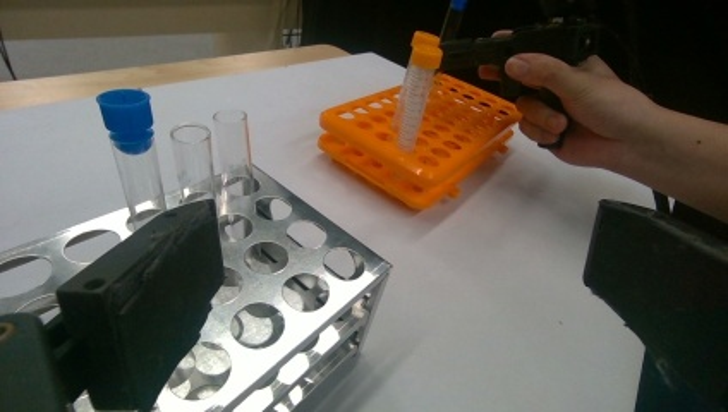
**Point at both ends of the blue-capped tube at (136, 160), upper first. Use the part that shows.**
(120, 89) and (152, 226)

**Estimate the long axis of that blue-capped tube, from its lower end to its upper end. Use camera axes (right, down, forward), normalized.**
[0.20, -0.73, -0.65]

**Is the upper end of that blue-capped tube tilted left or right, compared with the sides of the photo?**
left

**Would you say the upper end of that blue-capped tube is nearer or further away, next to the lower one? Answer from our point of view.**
nearer

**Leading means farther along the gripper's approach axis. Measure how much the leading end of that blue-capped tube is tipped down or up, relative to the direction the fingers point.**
down by 66 degrees

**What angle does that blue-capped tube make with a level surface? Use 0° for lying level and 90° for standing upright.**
88 degrees

